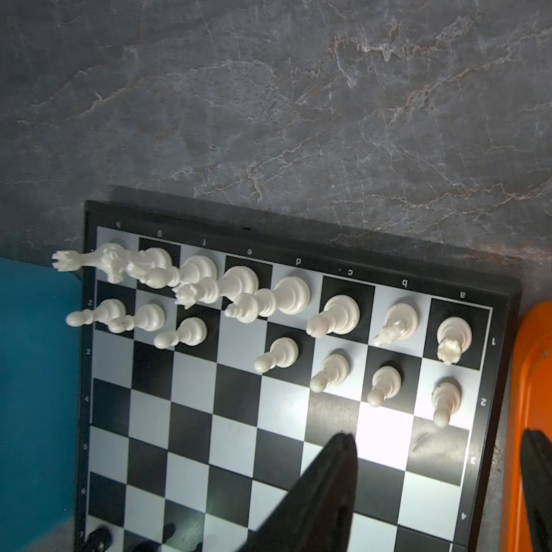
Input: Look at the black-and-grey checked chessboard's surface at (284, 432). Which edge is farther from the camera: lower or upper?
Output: lower
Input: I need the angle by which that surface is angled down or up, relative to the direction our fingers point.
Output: 22 deg up
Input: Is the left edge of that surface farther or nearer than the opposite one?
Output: farther
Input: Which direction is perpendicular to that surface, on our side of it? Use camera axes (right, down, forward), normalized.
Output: [-0.60, 0.11, -0.80]
